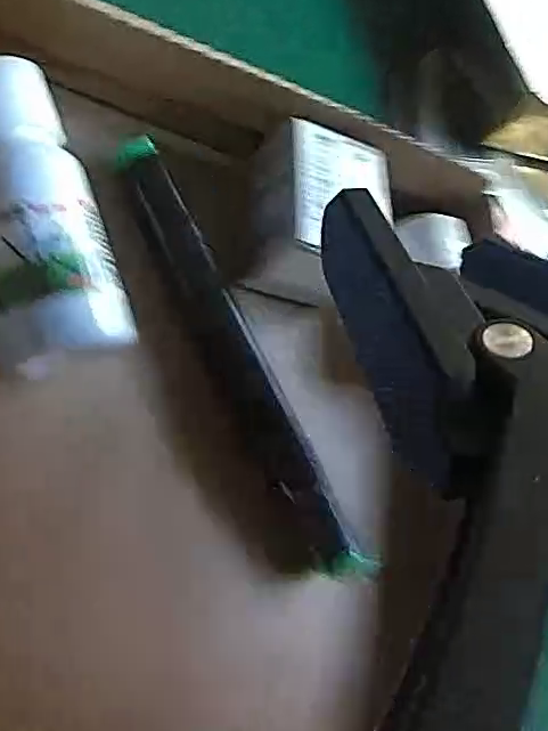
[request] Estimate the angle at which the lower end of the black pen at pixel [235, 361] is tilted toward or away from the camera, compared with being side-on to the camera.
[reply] 2 deg away from the camera
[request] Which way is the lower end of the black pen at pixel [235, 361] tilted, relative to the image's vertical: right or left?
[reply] Right
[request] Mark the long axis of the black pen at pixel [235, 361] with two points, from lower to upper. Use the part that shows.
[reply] [345, 568] and [128, 147]
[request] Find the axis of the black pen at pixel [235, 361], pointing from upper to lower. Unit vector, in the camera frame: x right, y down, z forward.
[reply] [0.46, 0.89, 0.07]
